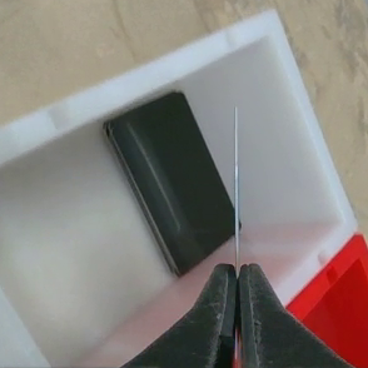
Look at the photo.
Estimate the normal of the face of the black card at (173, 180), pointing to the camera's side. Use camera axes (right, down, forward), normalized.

(0.58, -0.10, -0.81)

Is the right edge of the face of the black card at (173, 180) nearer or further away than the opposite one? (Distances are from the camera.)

Further away

